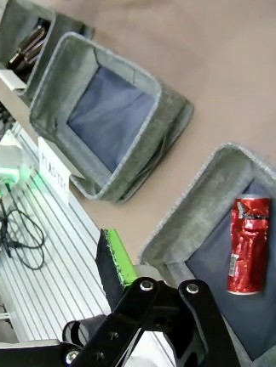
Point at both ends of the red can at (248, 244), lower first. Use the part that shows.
(242, 294) and (250, 194)
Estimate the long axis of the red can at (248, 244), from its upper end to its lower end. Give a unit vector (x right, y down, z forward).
[-0.06, 0.98, -0.20]
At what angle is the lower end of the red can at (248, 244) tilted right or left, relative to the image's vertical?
5 degrees left
